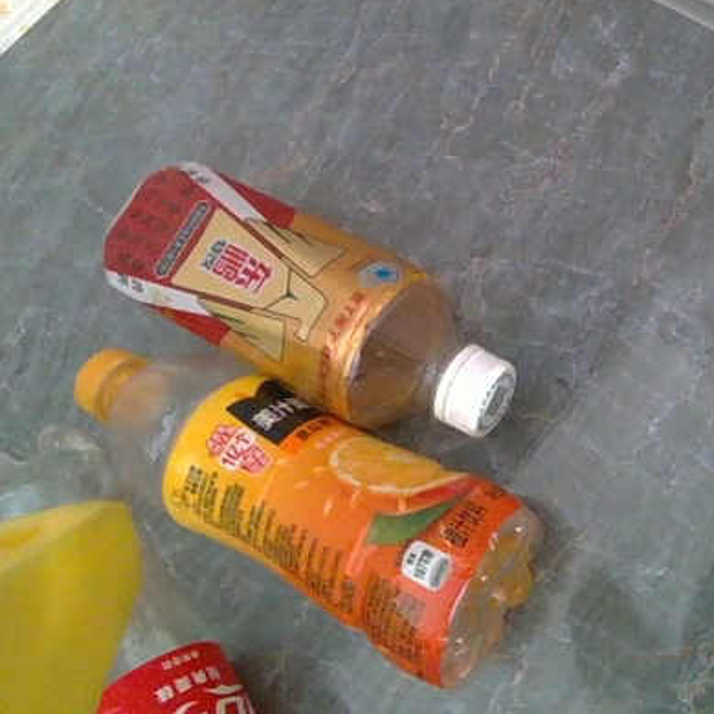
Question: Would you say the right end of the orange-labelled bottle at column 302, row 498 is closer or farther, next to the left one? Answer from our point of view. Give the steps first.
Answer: Ends: right column 517, row 617; left column 80, row 371
Axis, left to right (right, down, forward): (0.76, 0.33, -0.56)
Result: closer

